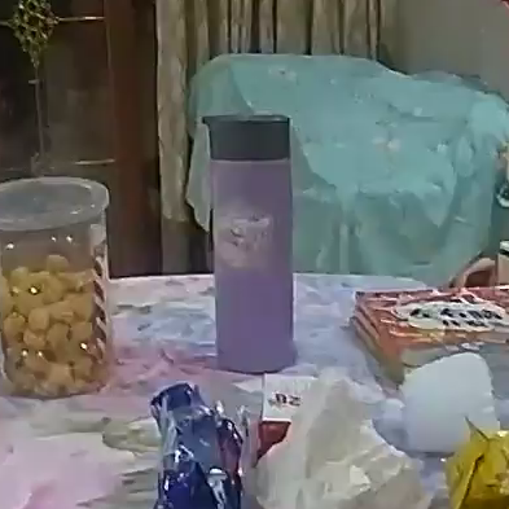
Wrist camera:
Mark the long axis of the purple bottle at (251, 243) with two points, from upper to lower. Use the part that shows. (249, 115) and (250, 372)
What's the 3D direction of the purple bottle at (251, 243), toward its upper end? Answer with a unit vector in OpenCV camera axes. (0.00, -0.98, -0.19)
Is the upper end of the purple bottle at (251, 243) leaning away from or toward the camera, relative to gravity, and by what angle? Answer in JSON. {"direction": "away", "degrees": 1}
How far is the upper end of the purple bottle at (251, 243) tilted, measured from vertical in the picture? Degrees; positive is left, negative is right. 0
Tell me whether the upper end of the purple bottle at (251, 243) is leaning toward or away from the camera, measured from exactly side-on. toward
